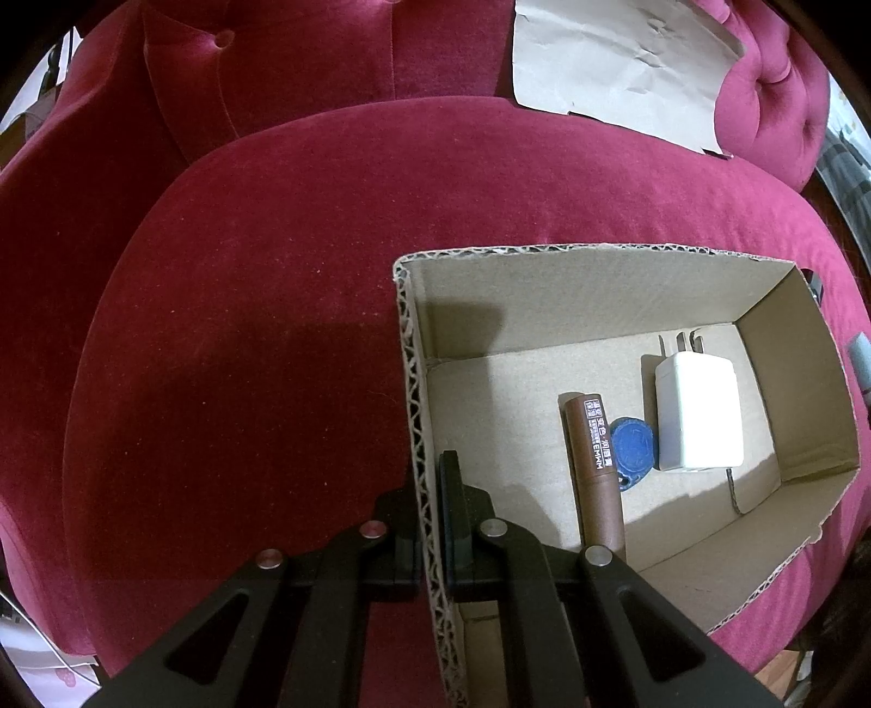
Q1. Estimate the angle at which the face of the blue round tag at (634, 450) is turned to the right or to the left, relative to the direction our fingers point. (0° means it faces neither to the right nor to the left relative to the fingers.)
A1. Left by 6°

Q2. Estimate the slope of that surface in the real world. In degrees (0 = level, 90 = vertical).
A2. 2°

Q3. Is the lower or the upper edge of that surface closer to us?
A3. Lower

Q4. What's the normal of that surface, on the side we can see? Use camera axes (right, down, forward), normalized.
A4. [-0.06, -0.44, -0.90]

